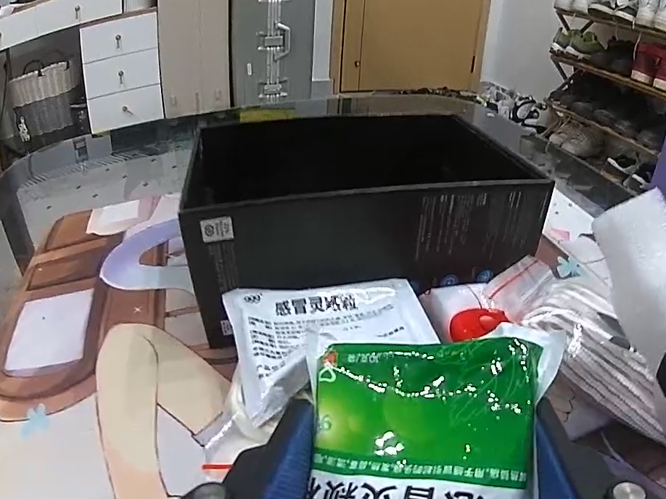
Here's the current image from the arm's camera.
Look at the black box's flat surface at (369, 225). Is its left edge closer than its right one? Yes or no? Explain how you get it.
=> Normal (right, down, forward): [0.21, 0.51, -0.84]
Result: yes
